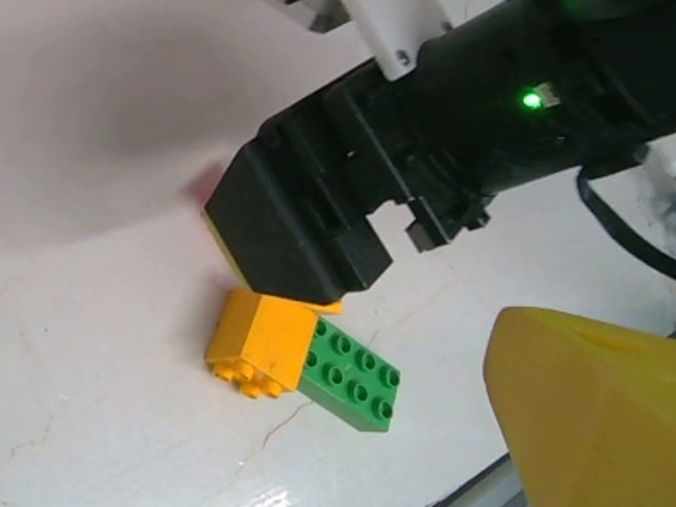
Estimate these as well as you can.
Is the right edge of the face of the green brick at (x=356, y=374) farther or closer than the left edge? Farther.
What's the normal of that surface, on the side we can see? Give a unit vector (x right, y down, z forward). [0.65, -0.18, -0.73]
